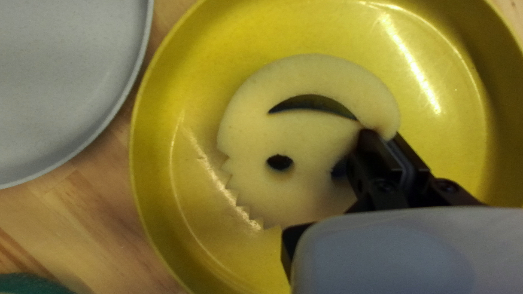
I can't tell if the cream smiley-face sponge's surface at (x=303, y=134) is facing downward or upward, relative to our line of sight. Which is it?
Downward.
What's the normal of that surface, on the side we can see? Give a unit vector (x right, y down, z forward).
[-0.08, 0.42, -0.90]
